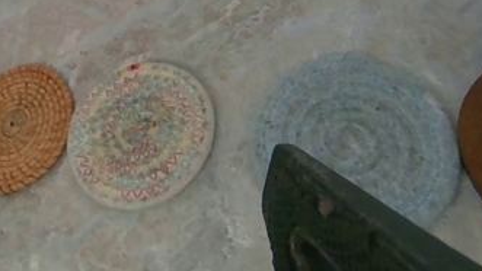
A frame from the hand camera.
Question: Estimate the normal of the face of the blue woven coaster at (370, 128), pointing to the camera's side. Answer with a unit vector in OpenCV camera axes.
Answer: [-0.26, -0.40, -0.88]

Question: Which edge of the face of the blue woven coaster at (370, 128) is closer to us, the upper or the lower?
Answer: lower

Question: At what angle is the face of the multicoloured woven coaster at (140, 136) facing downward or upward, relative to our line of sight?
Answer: up by 25°

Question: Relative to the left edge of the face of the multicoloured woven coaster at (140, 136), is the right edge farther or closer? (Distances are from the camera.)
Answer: closer

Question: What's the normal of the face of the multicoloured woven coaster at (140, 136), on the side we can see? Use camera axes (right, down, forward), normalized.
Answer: [-0.27, -0.39, -0.88]

